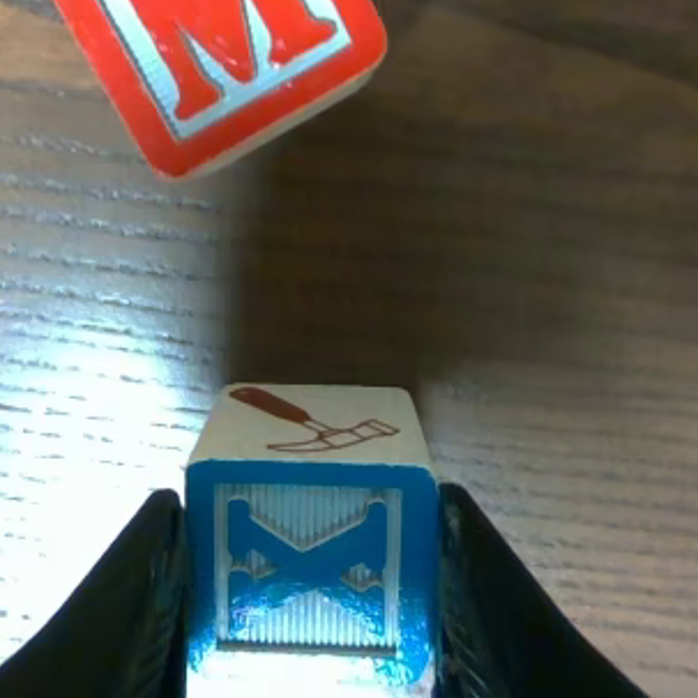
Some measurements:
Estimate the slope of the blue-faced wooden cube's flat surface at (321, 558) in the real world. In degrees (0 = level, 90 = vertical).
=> 13 degrees
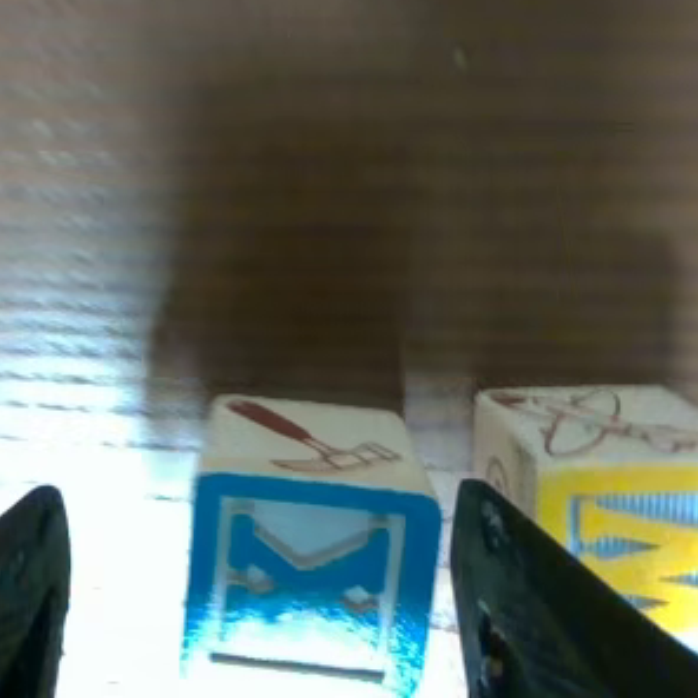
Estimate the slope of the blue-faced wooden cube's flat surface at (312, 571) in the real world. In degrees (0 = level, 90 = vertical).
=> 3 degrees
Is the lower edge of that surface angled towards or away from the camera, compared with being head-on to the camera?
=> away
